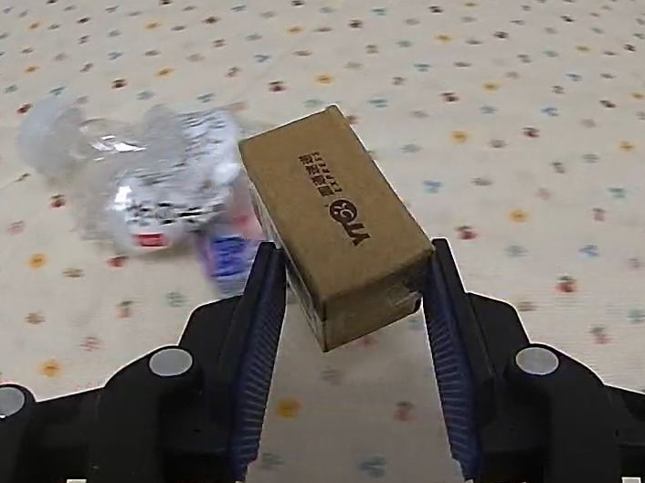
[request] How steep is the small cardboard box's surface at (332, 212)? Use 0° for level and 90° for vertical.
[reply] 8 deg
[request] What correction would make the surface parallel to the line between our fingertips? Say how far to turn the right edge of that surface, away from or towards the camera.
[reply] turn it 1 deg away from the camera
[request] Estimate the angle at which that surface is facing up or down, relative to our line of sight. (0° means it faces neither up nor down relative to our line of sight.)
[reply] 31 deg up
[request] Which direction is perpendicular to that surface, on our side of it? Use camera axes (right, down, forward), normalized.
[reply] x=-0.05, y=-0.47, z=-0.88
